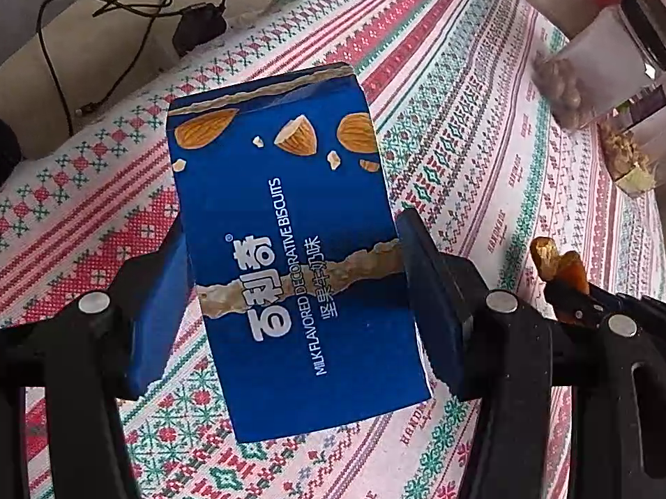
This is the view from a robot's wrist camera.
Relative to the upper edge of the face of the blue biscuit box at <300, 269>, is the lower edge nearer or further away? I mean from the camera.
further away
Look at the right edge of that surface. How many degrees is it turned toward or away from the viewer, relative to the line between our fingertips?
1° away from the viewer
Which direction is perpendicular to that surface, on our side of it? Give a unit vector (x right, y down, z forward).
[0.12, 0.11, -0.99]
